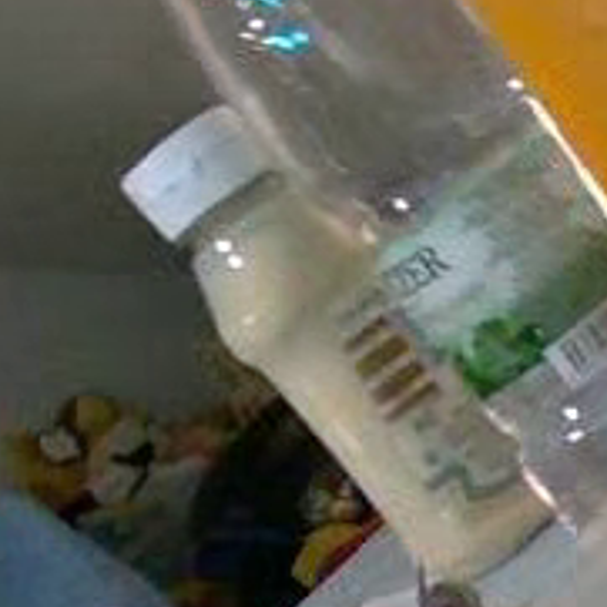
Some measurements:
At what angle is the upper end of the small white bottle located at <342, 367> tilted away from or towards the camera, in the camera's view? 2° towards.
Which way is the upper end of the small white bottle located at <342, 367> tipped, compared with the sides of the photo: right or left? Left.
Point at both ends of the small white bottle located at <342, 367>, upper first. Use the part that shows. <162, 139> and <496, 563>
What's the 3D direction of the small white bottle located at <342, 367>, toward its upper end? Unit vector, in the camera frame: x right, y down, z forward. (-0.59, -0.81, 0.00)
